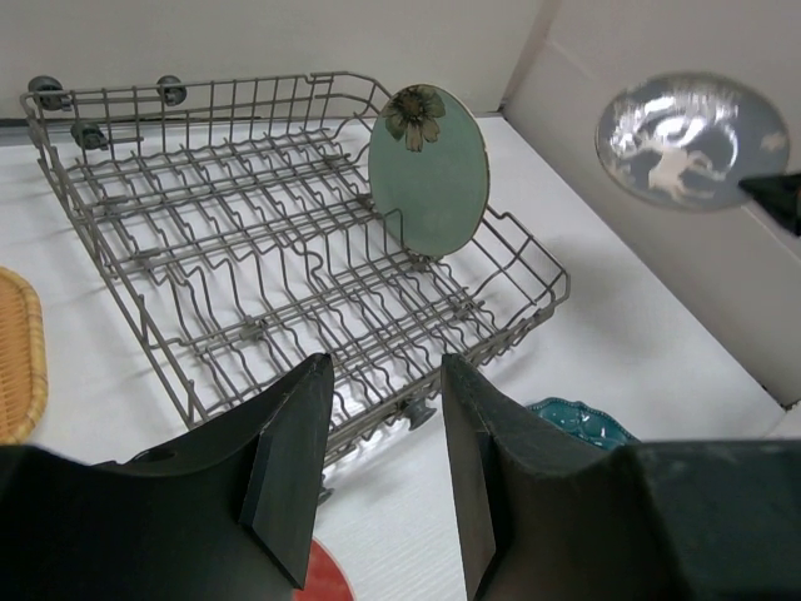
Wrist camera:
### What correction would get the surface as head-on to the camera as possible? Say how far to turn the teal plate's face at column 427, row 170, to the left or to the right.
Turn it right by 45°.

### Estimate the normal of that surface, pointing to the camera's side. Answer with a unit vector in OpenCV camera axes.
[-0.74, 0.25, -0.63]

